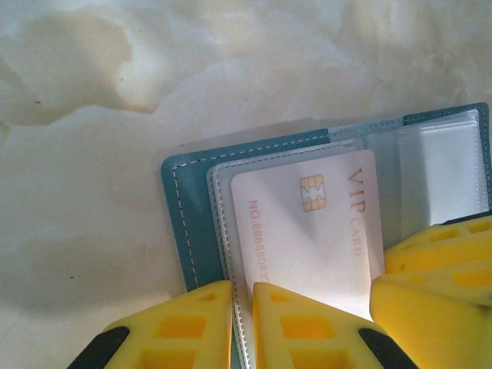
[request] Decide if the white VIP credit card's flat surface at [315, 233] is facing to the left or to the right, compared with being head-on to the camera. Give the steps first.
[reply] Normal (right, down, forward): [0.36, 0.06, -0.93]
Result: to the right
